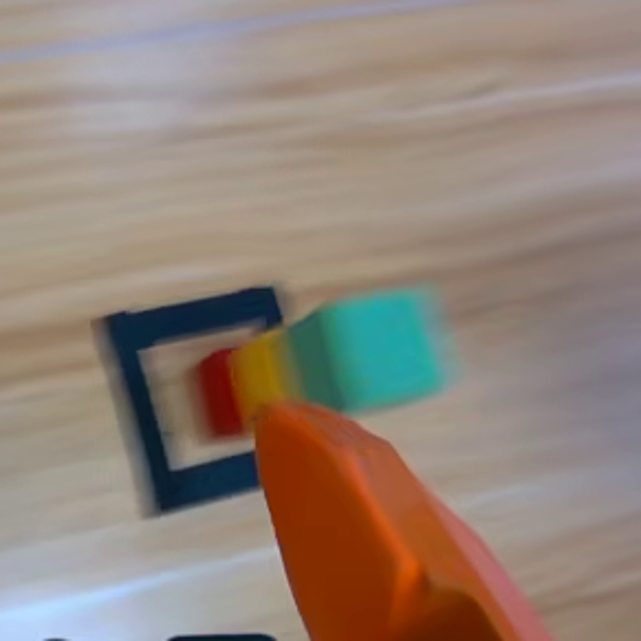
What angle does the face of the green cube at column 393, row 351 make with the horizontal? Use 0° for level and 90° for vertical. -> 4 degrees
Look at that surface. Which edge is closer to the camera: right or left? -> left
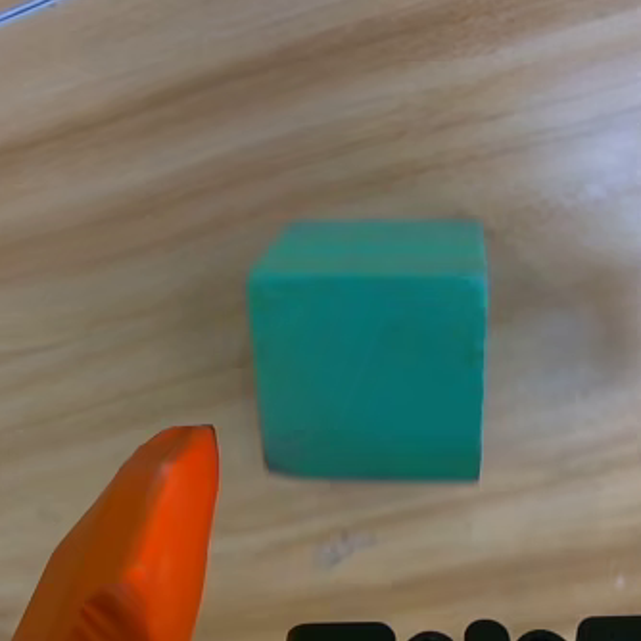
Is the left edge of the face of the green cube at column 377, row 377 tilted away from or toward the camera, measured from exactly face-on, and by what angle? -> 7 degrees away
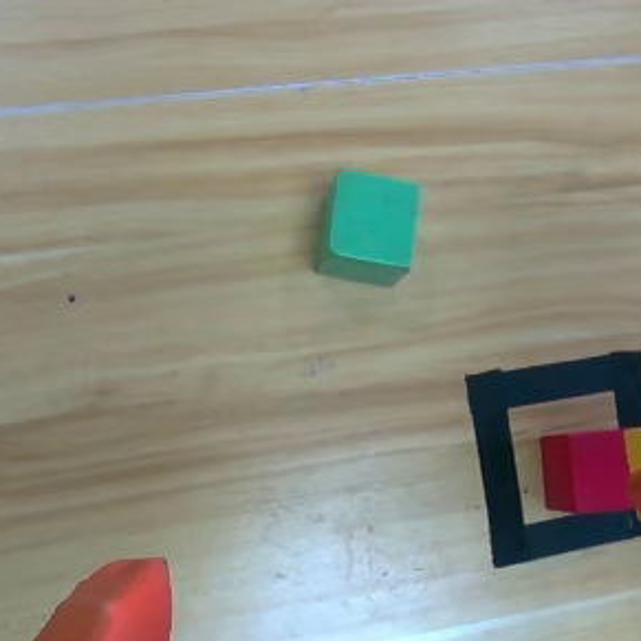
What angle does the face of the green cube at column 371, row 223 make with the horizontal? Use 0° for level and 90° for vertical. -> 1 degree
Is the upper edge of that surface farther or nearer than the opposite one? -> farther
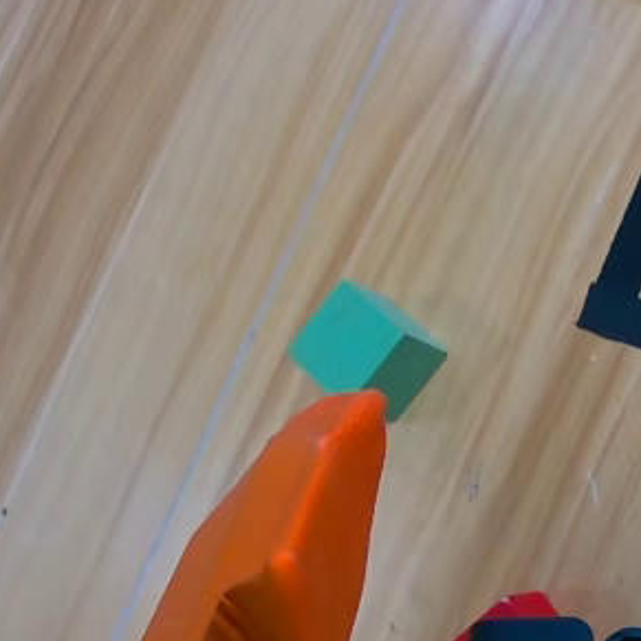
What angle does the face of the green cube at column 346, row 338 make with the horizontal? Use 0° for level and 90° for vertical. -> 1 degree
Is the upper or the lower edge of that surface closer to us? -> lower
